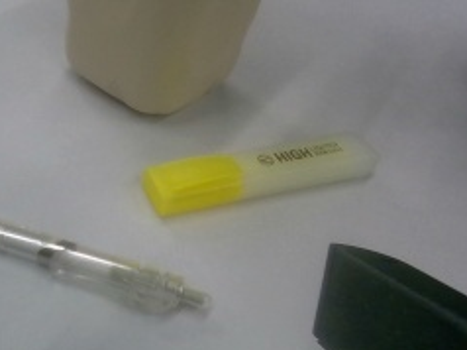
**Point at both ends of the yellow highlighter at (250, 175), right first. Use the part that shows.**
(376, 149) and (145, 196)

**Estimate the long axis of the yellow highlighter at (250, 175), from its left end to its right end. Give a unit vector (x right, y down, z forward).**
(0.82, -0.16, 0.55)

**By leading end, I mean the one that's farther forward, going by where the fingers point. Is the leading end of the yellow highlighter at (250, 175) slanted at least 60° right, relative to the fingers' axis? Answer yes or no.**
Yes

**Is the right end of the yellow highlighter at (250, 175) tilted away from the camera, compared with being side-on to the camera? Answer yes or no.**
Yes

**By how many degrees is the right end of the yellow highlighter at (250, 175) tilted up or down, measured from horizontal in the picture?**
Up by 12°

